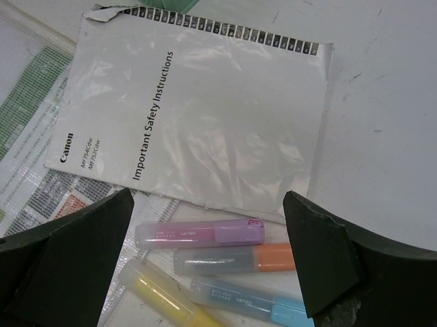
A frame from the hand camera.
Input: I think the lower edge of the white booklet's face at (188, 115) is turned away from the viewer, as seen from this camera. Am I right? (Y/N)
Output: N
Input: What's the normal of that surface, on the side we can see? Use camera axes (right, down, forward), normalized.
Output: (-0.03, -0.11, -0.99)
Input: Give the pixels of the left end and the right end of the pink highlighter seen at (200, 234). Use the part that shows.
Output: (135, 237) and (264, 231)
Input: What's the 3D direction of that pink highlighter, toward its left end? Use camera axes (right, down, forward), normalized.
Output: (-0.99, 0.08, 0.13)
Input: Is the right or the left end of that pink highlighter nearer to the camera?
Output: The right end
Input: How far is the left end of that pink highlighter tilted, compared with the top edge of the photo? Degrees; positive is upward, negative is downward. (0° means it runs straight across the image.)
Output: -2
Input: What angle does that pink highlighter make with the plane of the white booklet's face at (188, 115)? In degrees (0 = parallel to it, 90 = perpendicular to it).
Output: 6 deg
